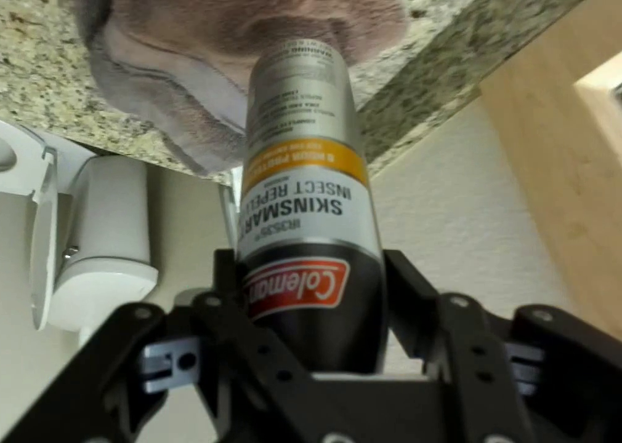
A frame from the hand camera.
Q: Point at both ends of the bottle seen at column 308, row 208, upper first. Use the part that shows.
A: column 295, row 39 and column 321, row 375
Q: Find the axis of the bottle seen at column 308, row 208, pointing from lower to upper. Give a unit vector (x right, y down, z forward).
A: (-0.06, -0.82, 0.57)
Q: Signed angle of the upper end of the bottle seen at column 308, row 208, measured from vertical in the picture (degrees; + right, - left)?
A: -4
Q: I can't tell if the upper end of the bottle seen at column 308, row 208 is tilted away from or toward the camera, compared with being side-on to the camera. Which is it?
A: Away from the camera
